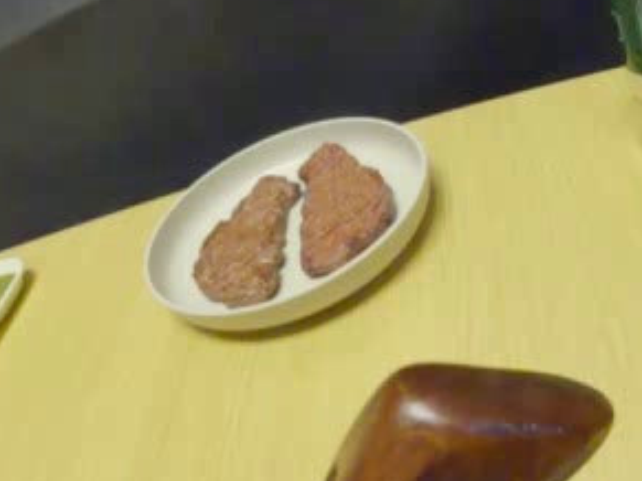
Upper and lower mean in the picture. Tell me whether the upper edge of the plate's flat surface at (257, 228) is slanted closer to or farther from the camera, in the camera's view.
Farther
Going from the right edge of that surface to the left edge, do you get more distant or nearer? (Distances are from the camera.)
More distant
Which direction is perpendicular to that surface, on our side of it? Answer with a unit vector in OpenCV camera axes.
[-0.43, -0.69, -0.58]
